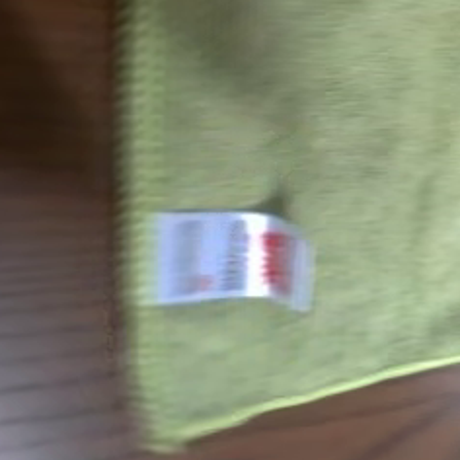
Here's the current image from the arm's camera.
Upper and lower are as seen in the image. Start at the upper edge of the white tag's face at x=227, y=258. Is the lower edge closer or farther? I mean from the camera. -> Farther
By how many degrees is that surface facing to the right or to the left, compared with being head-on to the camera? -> 33° right
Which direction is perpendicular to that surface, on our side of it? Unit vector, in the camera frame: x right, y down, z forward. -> (0.52, 0.25, -0.82)
